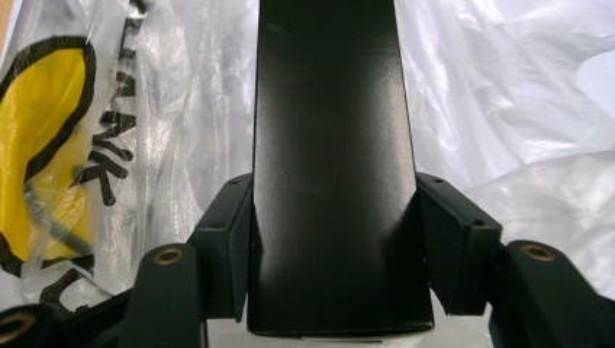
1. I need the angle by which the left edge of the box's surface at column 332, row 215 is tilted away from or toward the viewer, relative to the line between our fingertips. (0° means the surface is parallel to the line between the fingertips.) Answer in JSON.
{"direction": "none", "degrees": 0}
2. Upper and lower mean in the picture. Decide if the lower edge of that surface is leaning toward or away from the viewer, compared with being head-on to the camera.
toward
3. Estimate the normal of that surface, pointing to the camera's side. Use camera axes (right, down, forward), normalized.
(0.01, -0.34, -0.94)
